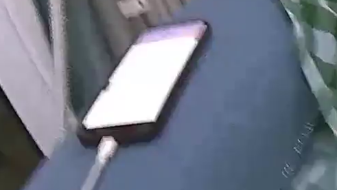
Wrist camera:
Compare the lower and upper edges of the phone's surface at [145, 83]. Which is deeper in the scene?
upper
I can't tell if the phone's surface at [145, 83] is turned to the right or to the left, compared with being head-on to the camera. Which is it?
left
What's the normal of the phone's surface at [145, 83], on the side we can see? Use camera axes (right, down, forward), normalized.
x=-0.32, y=-0.80, z=-0.50
